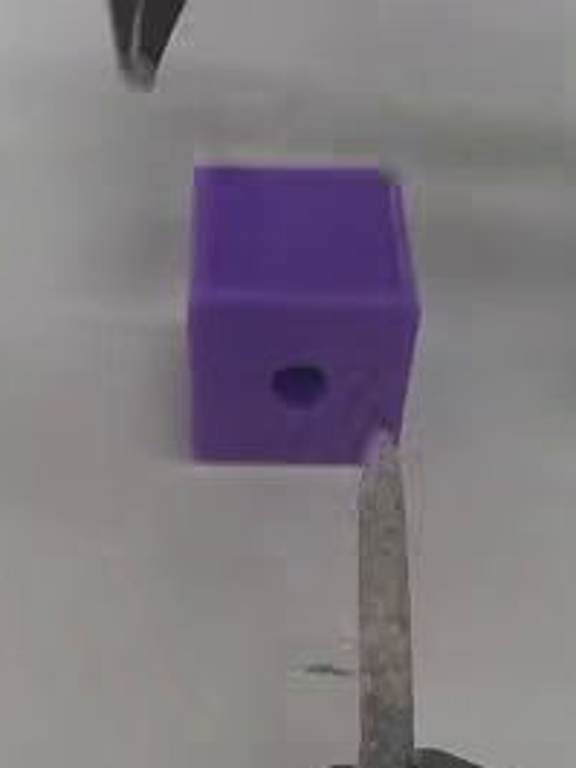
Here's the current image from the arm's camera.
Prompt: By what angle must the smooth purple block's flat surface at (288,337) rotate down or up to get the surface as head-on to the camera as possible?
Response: Turn it 37 degrees up

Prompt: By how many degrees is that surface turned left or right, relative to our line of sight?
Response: 2 degrees right

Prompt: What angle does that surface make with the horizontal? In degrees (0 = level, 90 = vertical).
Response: 87 degrees

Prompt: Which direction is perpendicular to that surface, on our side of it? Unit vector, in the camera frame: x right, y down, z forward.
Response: (0.02, 0.63, -0.78)

